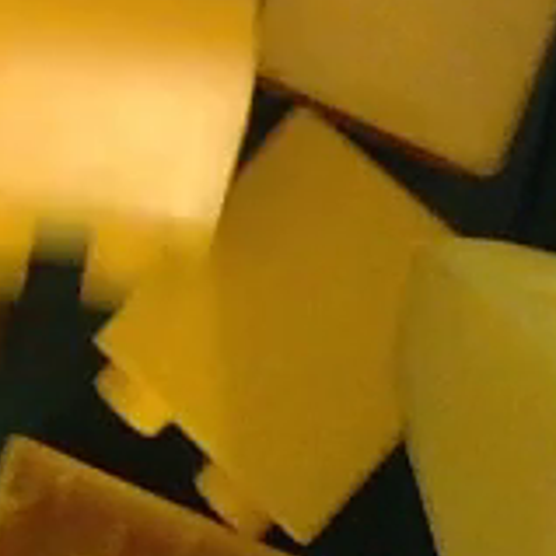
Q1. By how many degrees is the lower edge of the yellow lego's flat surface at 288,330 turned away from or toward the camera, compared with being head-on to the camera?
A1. away from the camera by 7°

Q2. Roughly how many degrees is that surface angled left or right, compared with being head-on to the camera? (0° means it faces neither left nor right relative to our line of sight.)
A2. left by 2°

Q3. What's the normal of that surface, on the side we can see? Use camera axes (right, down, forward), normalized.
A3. x=-0.04, y=0.08, z=-1.00

